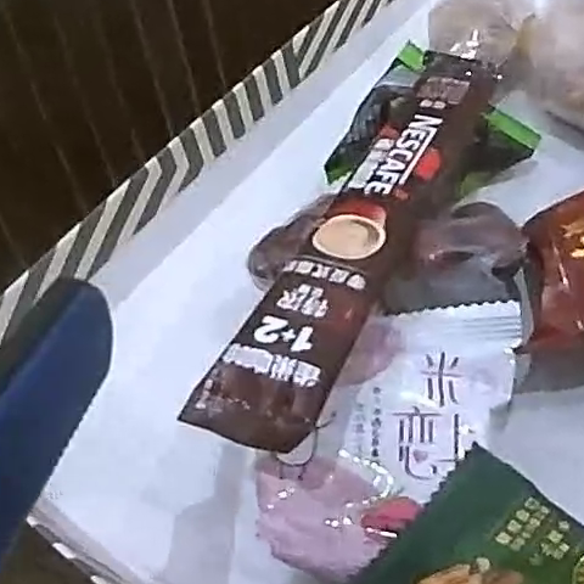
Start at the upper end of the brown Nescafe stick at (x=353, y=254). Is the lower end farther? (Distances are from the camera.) No.
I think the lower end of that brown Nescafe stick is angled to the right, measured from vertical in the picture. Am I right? No.
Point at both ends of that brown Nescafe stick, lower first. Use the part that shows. (x=228, y=451) and (x=476, y=54)
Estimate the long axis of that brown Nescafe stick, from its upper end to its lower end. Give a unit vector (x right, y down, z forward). x=-0.46, y=0.68, z=-0.58
